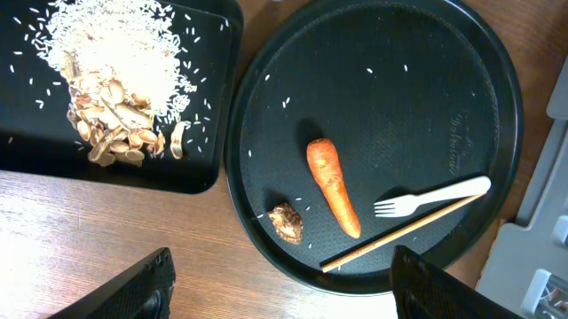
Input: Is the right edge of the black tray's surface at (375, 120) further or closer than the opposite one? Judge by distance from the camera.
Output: Further.
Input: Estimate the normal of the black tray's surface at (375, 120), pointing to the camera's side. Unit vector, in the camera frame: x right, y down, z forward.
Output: x=0.17, y=0.18, z=-0.97
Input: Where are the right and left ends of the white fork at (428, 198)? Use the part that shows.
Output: (491, 182) and (374, 212)
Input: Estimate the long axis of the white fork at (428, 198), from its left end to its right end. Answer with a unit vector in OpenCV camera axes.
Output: x=0.97, y=-0.21, z=0.15
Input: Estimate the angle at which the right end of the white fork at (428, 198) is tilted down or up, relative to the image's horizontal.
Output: 15° up.
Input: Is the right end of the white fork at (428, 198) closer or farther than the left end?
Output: Farther.
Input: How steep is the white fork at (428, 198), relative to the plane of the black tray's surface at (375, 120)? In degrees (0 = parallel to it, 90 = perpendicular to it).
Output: 1°.
